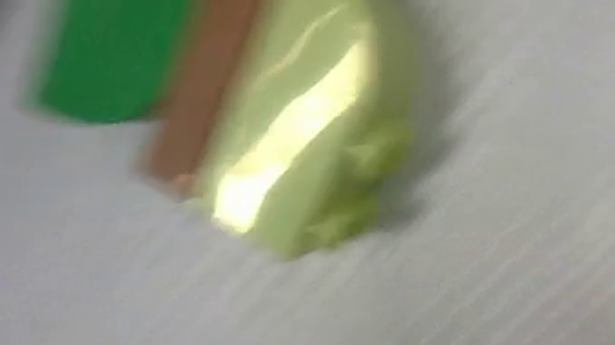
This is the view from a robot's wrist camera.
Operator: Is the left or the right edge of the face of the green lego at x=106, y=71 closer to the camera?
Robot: Right.
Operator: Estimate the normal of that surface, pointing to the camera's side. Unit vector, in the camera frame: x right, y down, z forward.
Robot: x=-0.33, y=0.12, z=-0.93
